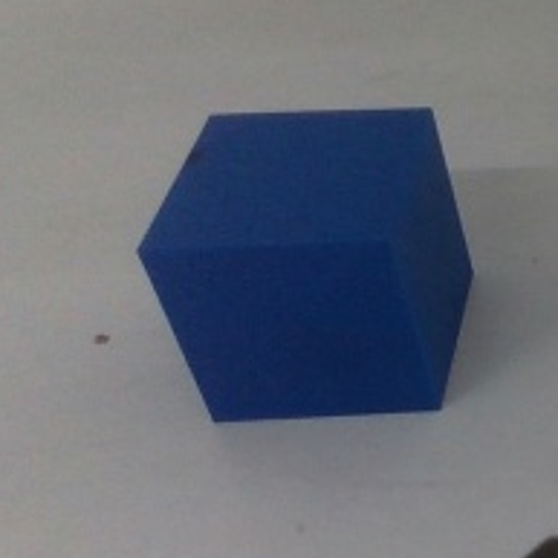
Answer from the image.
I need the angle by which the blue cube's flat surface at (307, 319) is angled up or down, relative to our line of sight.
down by 44 deg
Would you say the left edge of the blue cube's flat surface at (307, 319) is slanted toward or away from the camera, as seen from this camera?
away
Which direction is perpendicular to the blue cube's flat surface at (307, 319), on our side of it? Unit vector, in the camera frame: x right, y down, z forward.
x=-0.21, y=0.66, z=-0.72
